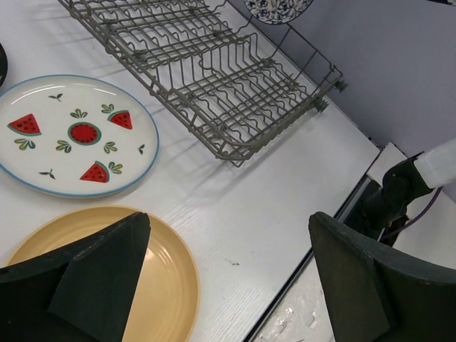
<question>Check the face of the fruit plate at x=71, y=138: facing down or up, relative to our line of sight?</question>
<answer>Up.</answer>
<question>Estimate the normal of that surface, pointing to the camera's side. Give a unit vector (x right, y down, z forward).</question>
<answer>(0.40, -0.52, -0.75)</answer>
